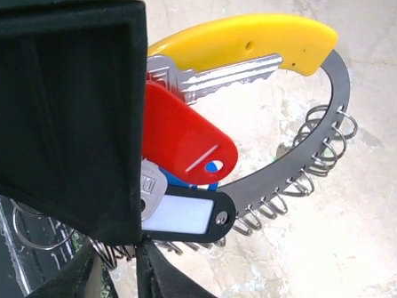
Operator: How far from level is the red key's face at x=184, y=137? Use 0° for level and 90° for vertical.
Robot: 48 deg
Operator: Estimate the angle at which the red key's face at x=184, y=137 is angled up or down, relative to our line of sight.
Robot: down by 31 deg
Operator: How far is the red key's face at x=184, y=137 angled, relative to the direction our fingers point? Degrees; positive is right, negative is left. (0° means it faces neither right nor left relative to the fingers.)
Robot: 5
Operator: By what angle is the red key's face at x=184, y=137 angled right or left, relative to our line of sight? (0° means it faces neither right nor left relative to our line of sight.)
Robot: right by 15 deg
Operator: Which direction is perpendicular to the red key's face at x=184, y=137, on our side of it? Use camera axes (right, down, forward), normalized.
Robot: [0.26, 0.53, -0.81]
